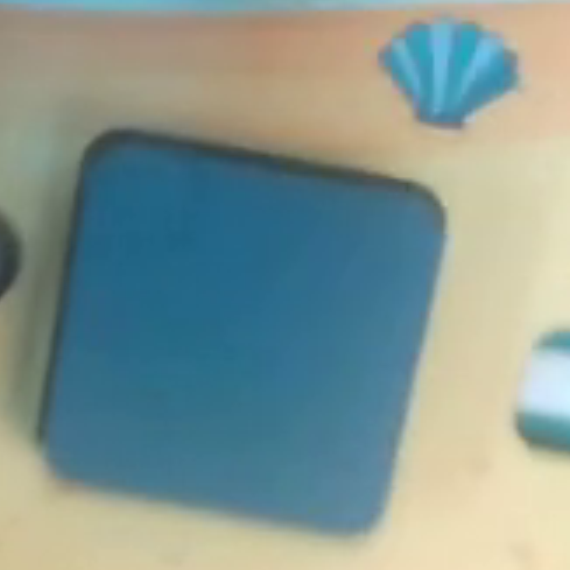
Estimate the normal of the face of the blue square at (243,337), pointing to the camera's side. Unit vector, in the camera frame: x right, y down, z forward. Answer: [0.03, 0.11, -0.99]
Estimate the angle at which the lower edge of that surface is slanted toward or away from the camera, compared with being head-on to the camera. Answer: 8° away.
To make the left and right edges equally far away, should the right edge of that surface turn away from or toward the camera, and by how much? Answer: Turn it 1° toward the camera.
